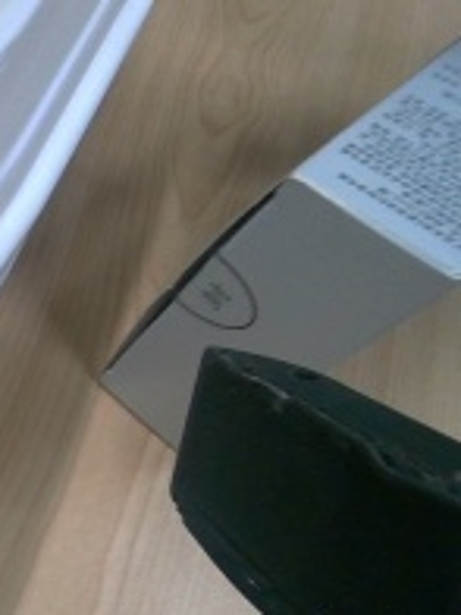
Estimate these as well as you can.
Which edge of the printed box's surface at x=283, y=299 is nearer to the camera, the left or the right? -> Right.
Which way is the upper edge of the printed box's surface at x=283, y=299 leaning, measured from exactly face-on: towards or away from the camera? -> Towards.
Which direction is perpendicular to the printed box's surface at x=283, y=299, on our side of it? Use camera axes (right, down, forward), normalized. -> [-0.40, 0.50, -0.77]
